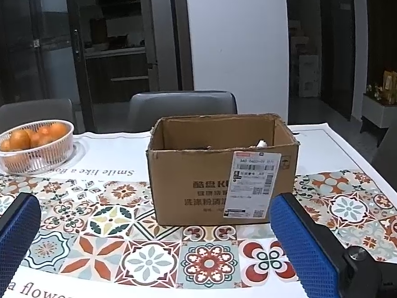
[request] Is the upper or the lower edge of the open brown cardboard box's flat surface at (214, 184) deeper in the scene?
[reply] The lower edge
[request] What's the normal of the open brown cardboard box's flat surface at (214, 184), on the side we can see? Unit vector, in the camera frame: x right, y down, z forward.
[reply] (-0.02, 0.45, -0.89)
